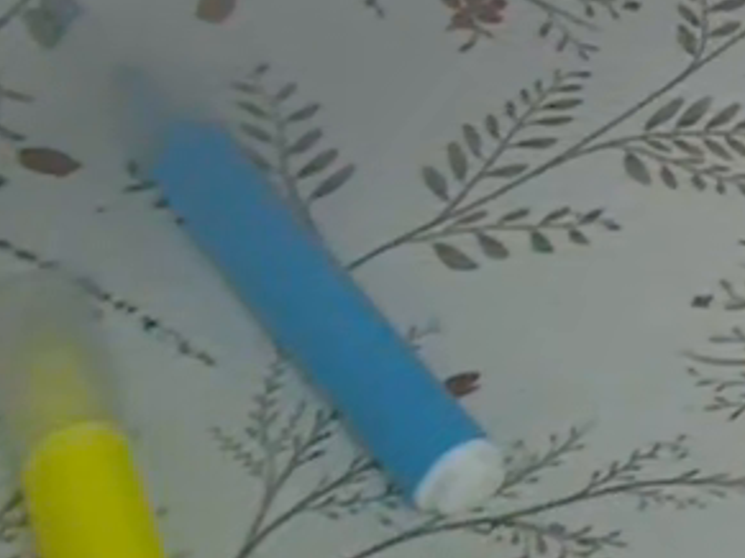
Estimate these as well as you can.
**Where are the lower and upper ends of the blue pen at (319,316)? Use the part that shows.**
(477,509) and (149,108)

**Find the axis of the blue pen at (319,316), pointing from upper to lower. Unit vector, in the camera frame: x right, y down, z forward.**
x=0.48, y=0.66, z=-0.58

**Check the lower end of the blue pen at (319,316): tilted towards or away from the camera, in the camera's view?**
Towards.

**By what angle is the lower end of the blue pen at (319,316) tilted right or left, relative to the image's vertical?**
39 deg right.

